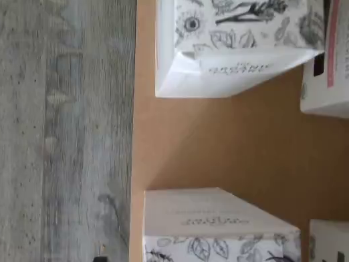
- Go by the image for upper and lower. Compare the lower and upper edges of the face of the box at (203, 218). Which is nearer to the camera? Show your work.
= Normal (right, down, forward): (-0.05, -1.00, 0.04)
Result: The lower edge.
